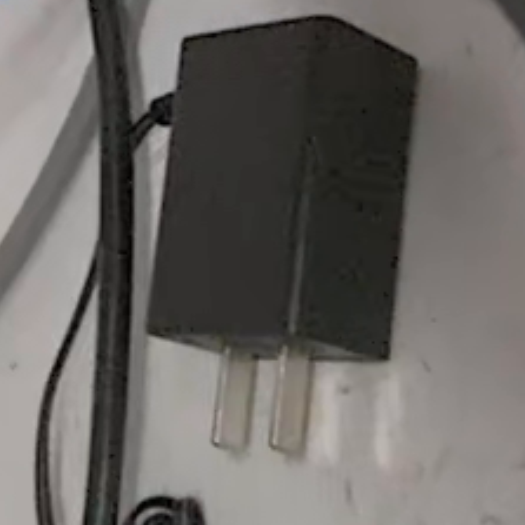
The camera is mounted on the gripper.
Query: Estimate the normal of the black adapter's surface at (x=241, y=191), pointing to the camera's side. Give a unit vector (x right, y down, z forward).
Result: (-0.67, -0.18, -0.72)
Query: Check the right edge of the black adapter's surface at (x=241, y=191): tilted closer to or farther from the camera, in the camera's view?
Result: Closer to the camera.
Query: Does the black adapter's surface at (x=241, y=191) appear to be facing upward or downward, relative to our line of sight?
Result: Upward.
